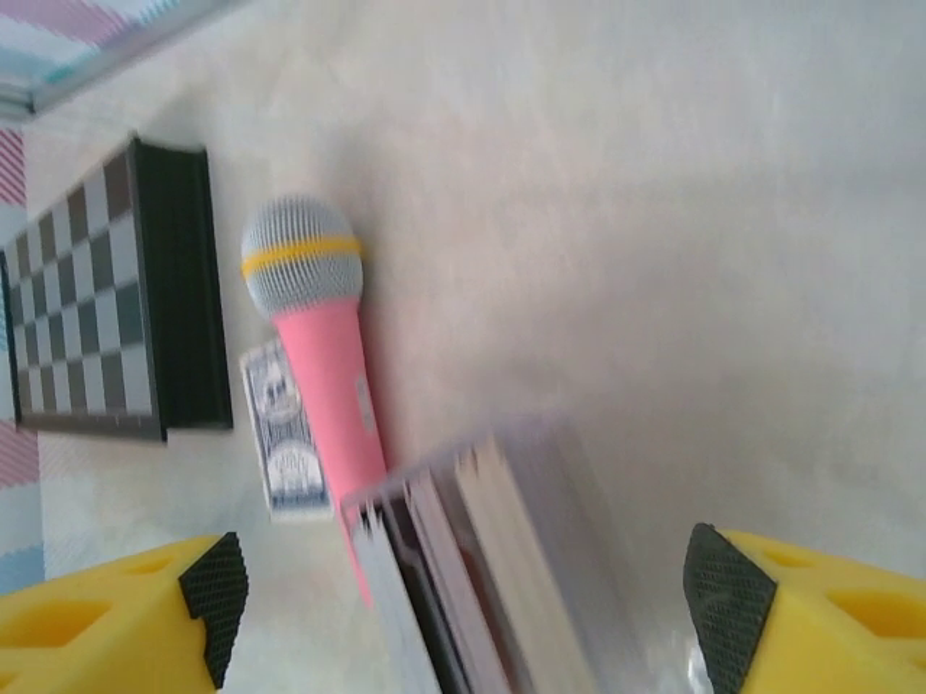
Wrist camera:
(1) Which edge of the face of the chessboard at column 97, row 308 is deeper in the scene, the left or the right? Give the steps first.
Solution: Normal (right, down, forward): [-0.64, 0.06, -0.76]
Result: Left.
